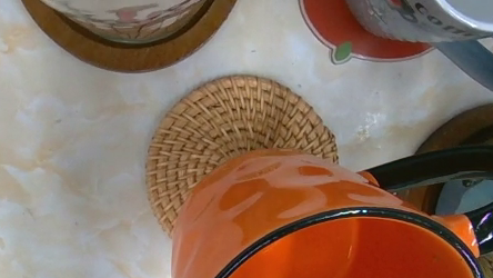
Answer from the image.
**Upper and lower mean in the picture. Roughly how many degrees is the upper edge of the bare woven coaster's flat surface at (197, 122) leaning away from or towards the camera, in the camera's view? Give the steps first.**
Normal (right, down, forward): x=0.19, y=0.03, z=-0.98
Result: 0 deg

